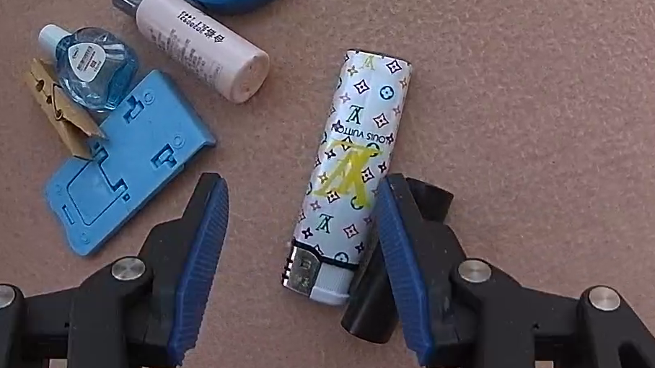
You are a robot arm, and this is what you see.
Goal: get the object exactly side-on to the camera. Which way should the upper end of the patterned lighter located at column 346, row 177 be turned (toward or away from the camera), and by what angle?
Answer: Turn it away from the camera by 1 deg.
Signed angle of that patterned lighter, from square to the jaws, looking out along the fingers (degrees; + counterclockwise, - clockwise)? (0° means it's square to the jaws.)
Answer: -19
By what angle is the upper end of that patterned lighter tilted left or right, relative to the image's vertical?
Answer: Right by 17 deg.
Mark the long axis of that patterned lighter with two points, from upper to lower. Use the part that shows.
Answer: column 381, row 53 and column 306, row 299
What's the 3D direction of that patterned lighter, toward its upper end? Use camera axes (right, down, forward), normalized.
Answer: (0.29, -0.96, -0.03)
